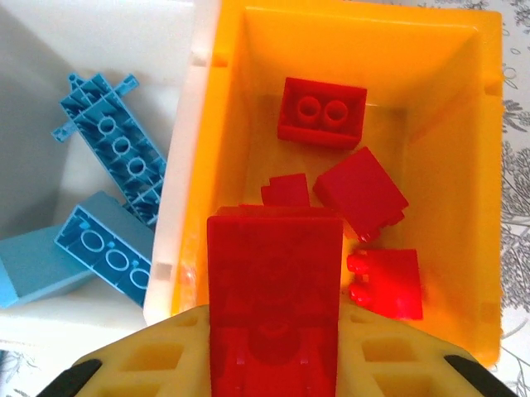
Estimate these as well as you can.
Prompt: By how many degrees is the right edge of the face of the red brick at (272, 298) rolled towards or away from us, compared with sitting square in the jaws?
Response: 0°

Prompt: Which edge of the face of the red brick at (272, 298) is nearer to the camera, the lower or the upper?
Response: upper

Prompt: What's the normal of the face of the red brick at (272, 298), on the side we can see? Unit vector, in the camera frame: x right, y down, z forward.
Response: [-0.01, 0.13, -0.99]

